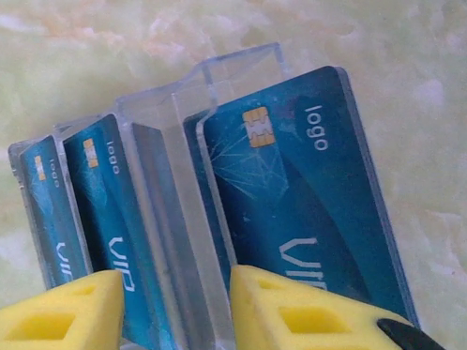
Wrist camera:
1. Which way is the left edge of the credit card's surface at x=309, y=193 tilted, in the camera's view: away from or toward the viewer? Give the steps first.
Normal (right, down, forward): x=-0.58, y=0.24, z=-0.78
Result: Away
